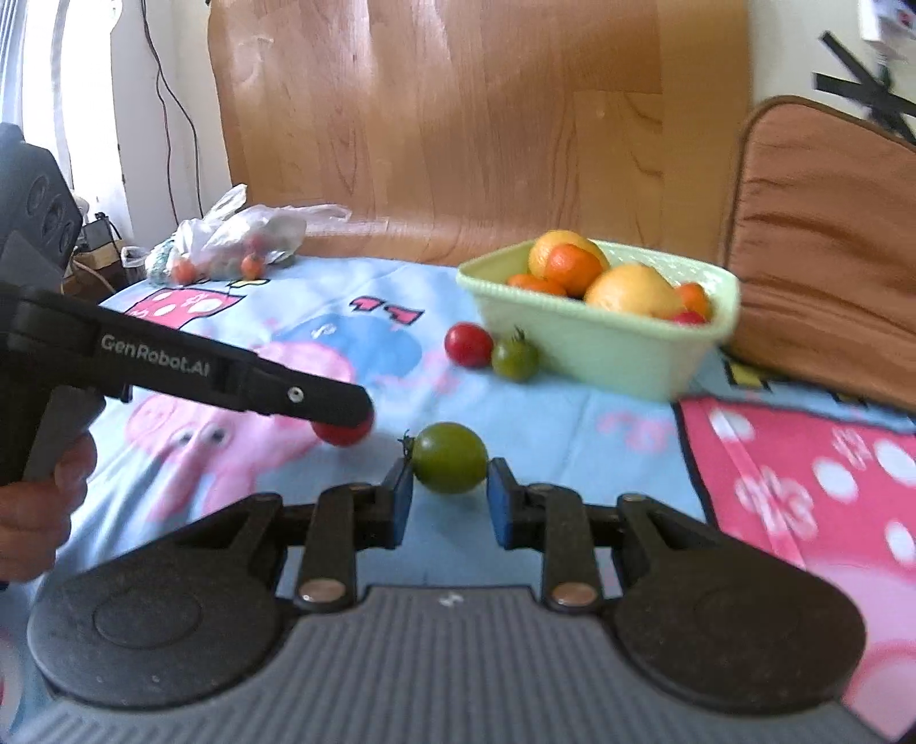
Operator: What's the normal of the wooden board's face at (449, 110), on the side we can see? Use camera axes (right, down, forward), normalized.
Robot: x=-0.47, y=0.54, z=-0.70
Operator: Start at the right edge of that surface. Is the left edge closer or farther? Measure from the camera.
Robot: farther
